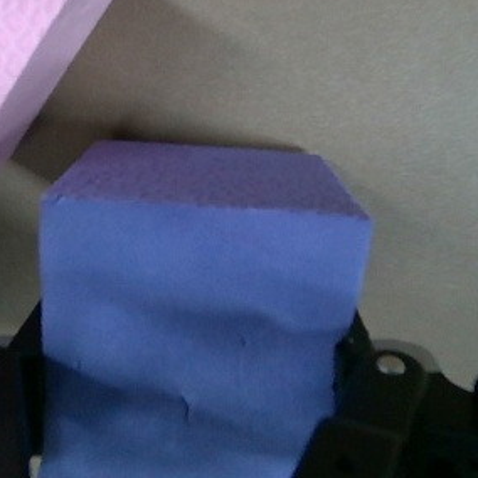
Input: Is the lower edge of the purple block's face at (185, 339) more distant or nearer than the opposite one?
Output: More distant
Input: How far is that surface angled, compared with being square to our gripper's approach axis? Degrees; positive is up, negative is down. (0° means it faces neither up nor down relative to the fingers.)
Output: -6
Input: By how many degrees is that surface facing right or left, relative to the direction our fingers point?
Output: Right by 3 deg
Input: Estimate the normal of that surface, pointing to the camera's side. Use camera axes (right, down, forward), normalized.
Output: [0.05, 0.42, -0.91]
